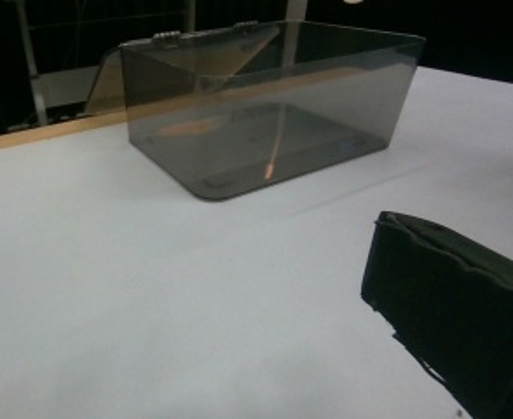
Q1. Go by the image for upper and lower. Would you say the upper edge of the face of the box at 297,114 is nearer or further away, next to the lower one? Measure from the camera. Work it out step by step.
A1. Normal (right, down, forward): x=0.62, y=0.50, z=-0.61
Result: nearer

